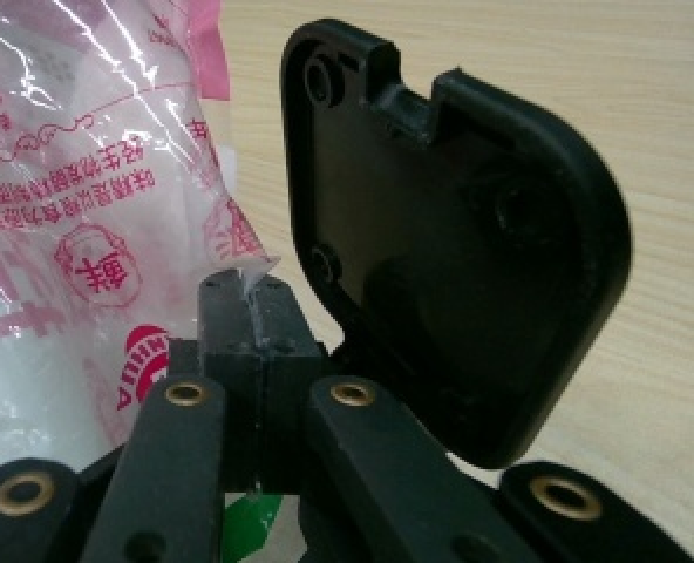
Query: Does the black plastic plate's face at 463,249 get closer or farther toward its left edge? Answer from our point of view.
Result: farther
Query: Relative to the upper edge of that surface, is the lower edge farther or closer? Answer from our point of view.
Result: farther
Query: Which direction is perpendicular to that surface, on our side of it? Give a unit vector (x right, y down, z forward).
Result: (-0.84, 0.40, -0.37)
